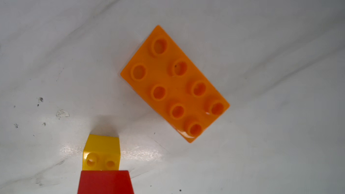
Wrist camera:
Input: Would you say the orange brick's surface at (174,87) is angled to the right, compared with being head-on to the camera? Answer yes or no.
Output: Yes.
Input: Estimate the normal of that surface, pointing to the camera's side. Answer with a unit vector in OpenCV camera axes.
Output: (0.28, 0.12, -0.95)
